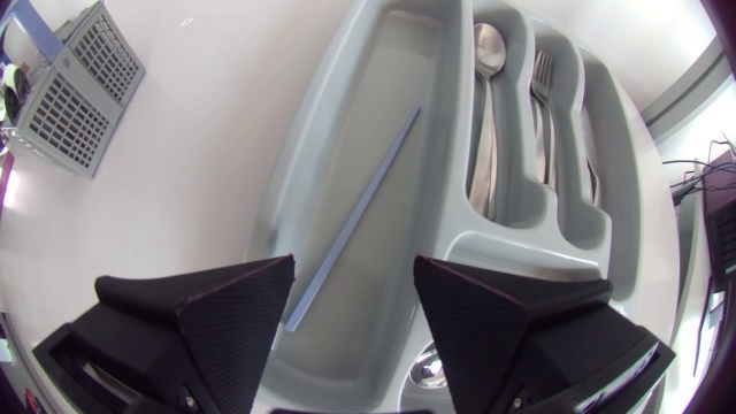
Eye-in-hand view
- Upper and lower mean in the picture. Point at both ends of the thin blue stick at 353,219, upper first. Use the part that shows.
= 418,107 and 288,330
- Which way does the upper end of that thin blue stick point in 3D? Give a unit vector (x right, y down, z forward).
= (0.47, -0.83, 0.30)
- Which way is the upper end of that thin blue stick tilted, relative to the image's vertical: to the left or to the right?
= right
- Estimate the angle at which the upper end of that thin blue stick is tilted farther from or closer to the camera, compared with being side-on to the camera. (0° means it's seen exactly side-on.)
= 17° farther
